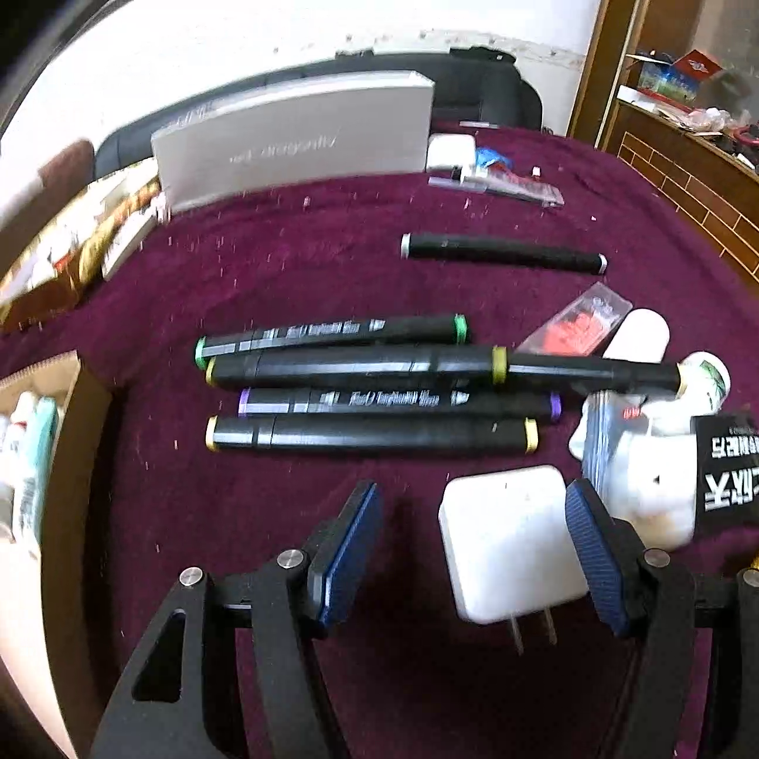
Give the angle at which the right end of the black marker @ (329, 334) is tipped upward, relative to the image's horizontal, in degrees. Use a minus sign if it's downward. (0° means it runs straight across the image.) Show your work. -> Ends: right (467, 328); left (194, 347)
Result: 4
